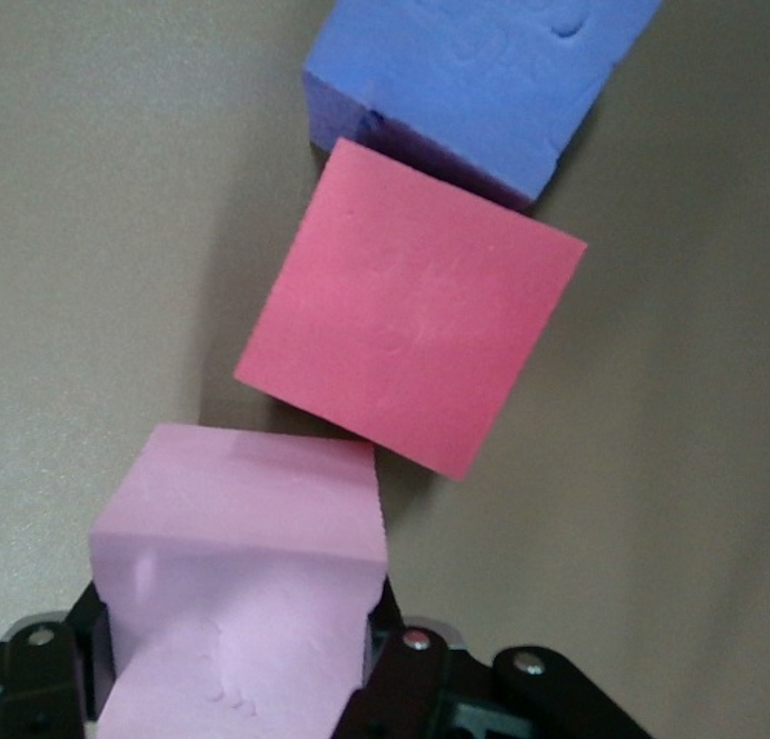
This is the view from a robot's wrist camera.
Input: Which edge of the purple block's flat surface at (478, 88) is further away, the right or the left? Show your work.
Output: Normal (right, down, forward): (0.13, 0.13, -0.98)
Result: the right edge
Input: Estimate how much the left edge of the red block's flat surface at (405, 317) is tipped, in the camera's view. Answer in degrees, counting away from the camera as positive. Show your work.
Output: Normal (right, down, forward): (0.10, 0.14, -0.99)
Result: -8
